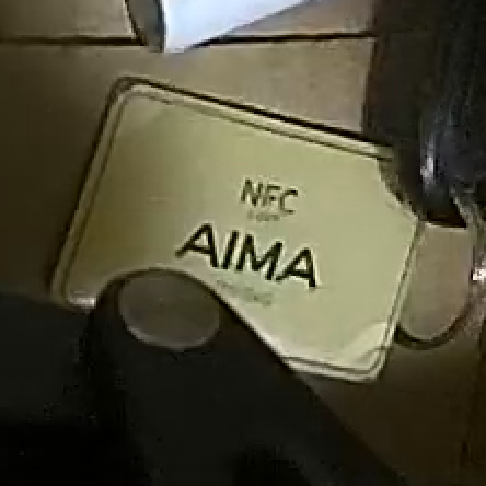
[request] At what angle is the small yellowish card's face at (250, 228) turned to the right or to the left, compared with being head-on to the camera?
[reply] Right by 23°
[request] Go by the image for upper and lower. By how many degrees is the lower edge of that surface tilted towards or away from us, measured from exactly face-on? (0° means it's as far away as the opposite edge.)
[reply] Away by 6°
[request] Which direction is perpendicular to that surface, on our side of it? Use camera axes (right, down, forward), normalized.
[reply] [0.38, 0.10, -0.92]
